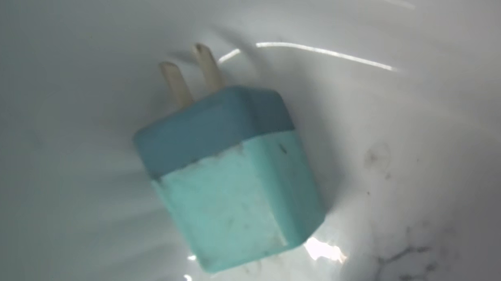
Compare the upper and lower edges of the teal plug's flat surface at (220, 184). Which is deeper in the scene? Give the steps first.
Normal (right, down, forward): (-0.40, 0.14, -0.91)
Result: Lower
